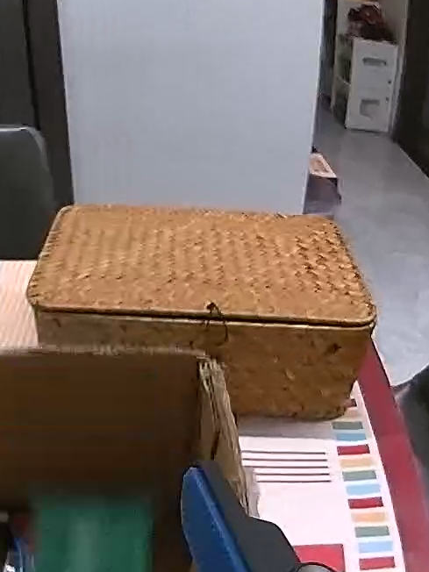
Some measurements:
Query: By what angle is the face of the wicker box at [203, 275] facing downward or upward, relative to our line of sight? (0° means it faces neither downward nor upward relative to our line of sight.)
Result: 57 deg upward
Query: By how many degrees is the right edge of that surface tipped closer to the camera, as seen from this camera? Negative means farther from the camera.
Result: -7
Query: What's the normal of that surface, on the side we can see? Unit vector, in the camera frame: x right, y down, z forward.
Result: (0.08, -0.82, -0.57)
